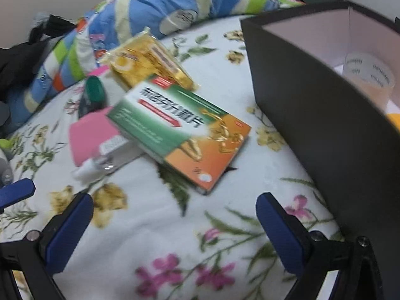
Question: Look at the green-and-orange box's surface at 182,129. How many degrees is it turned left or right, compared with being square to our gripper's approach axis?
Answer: Left by 7 deg.

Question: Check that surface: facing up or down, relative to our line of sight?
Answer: Up.

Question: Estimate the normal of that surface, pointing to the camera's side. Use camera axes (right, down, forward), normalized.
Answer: [0.03, -0.42, -0.91]

